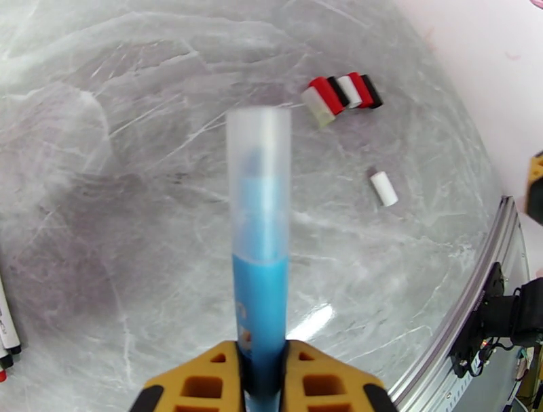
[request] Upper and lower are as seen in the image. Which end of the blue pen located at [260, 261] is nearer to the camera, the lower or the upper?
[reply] upper
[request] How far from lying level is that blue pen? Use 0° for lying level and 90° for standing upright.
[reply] 23°
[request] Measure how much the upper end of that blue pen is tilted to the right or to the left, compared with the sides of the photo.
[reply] 0°
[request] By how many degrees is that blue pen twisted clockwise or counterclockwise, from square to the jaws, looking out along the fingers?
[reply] 0°
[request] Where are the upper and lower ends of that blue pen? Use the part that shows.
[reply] [259, 106] and [262, 411]
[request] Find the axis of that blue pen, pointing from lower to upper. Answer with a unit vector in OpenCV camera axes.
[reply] [0.00, -0.97, -0.23]
